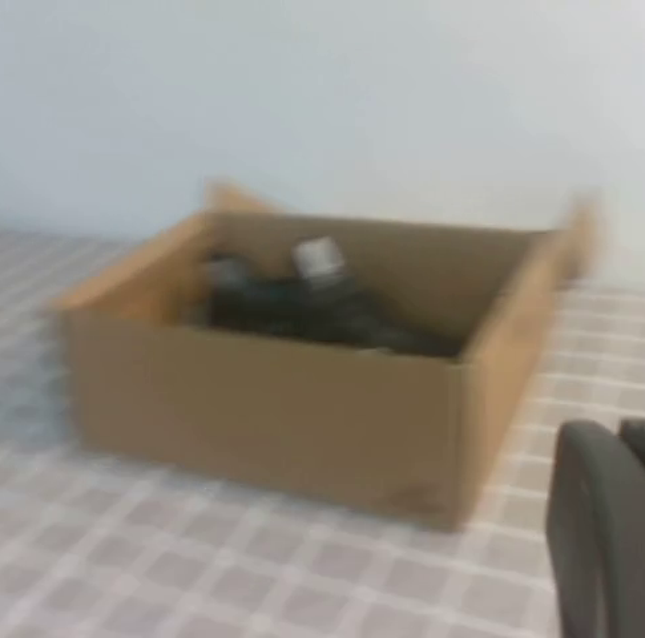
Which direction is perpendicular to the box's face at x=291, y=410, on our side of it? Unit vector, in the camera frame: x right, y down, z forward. (-0.43, 0.44, -0.79)
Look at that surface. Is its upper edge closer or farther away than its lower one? Closer
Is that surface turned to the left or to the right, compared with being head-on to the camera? To the left
